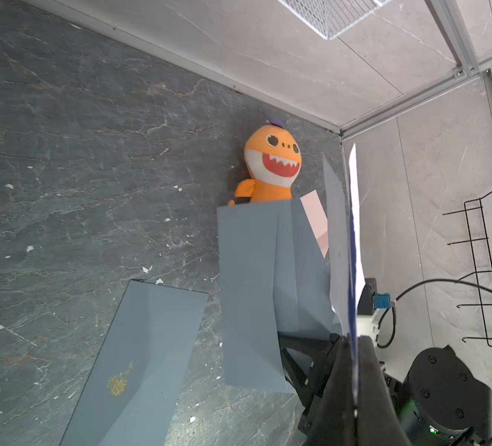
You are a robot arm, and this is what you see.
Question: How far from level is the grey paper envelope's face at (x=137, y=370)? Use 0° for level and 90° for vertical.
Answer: 1°.

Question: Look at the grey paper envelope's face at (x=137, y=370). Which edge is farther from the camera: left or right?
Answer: Right.

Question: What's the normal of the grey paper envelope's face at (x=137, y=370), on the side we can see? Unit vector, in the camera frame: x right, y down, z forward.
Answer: x=0.49, y=-0.16, z=-0.86

